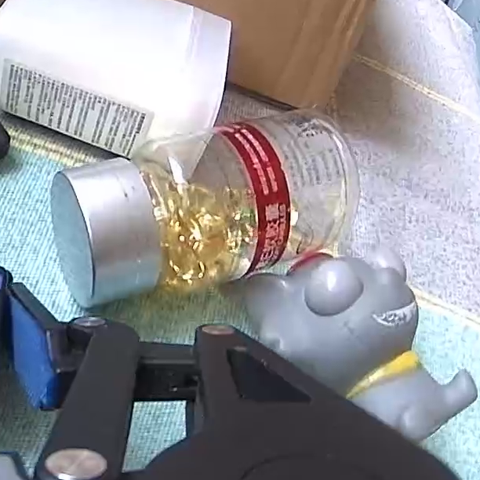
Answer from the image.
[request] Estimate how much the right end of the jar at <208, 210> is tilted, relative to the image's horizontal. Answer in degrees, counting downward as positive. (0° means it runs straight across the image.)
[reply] -16
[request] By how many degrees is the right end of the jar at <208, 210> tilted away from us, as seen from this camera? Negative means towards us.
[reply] 27
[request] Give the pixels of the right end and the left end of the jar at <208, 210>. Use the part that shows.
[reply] <356, 165> and <56, 250>
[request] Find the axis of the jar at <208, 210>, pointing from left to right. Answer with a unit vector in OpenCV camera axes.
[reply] (0.86, -0.24, 0.45)
